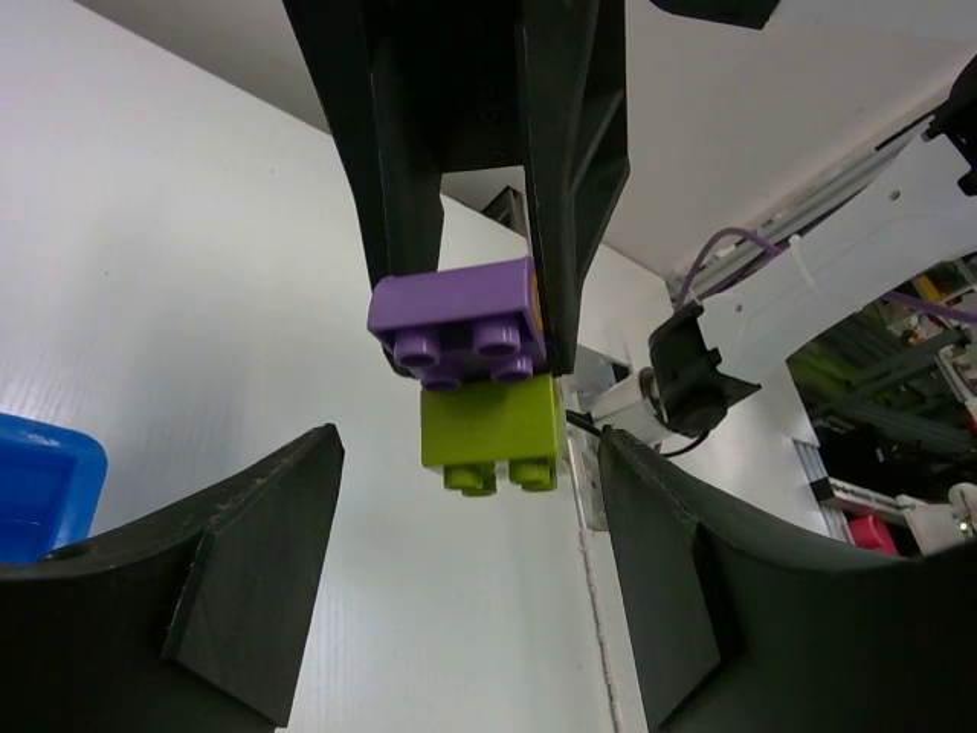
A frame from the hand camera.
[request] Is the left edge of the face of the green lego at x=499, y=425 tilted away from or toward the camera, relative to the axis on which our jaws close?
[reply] Away from the camera
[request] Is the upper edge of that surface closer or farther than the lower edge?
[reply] Farther
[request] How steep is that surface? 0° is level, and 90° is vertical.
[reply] 55 deg
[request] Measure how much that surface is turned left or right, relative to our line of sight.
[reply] 15 deg left
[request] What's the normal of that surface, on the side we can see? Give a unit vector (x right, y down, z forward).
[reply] (-0.27, -0.35, -0.90)
